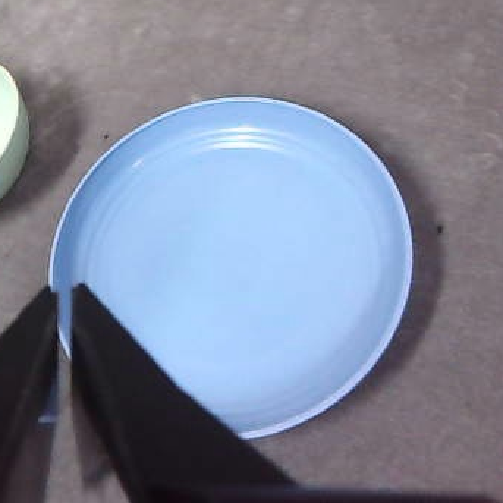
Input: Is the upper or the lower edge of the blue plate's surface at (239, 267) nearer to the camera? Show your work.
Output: Normal (right, down, forward): [-0.19, -0.36, -0.91]
Result: lower
